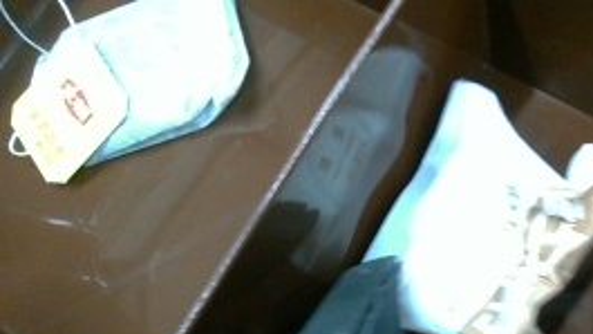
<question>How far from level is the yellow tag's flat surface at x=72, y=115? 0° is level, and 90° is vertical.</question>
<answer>9°.</answer>
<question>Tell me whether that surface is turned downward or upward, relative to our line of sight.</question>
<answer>Upward.</answer>
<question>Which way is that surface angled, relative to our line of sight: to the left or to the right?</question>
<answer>To the left.</answer>
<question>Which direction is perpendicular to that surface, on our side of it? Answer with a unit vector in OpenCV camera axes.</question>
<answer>(-0.52, -0.21, -0.83)</answer>
